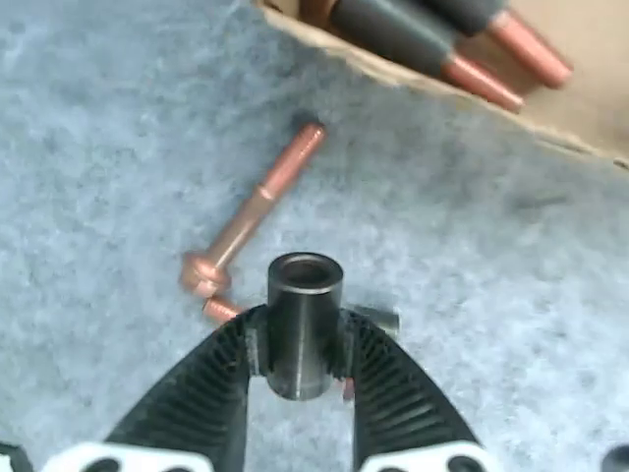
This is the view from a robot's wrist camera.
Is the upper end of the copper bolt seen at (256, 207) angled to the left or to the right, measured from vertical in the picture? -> Right
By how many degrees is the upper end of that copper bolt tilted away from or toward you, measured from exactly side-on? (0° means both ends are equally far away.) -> Toward by 15°
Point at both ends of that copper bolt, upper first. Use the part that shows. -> (319, 124) and (191, 292)
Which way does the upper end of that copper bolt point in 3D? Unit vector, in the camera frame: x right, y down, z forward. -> (0.62, -0.76, -0.21)
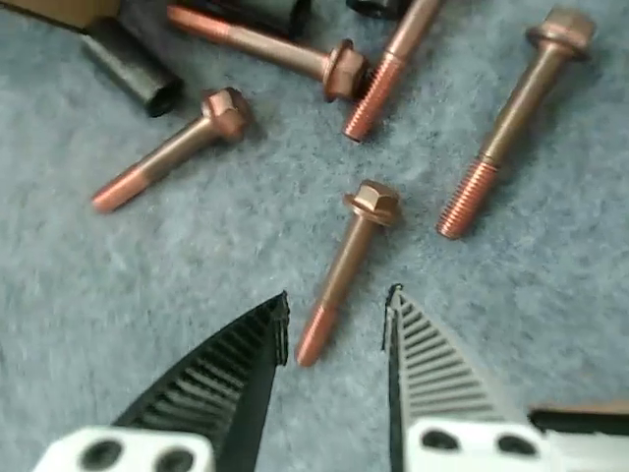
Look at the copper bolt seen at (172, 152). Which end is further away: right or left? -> Left
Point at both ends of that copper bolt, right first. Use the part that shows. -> (244, 99) and (95, 209)
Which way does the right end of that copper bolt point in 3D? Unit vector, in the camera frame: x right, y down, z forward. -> (0.81, -0.43, -0.40)
